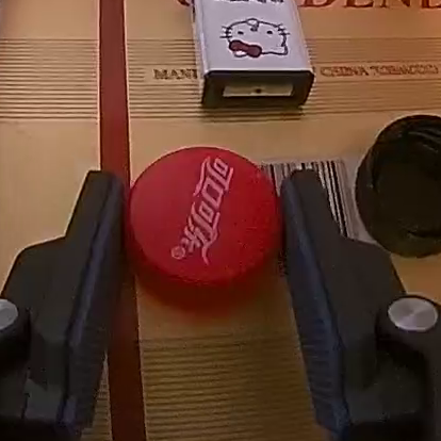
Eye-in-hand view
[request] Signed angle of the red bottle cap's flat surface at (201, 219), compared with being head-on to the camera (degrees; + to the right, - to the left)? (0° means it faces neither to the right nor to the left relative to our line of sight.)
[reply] 1
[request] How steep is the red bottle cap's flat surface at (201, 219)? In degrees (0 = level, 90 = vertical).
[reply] 7 degrees.
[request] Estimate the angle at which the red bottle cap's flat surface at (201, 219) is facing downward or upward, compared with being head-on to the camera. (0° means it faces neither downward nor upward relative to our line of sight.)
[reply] 20 degrees up.
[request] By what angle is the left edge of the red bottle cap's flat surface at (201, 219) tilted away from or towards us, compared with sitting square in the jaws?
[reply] 0 degrees.
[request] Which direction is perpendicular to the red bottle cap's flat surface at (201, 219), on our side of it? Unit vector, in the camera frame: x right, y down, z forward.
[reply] [0.04, -0.34, -0.94]
